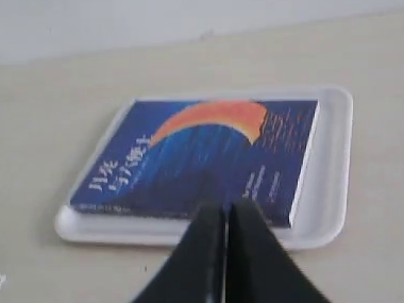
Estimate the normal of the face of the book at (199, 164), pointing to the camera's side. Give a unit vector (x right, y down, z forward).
(-0.29, -0.71, -0.64)

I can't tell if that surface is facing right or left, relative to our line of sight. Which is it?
left

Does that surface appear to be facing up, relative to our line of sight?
yes

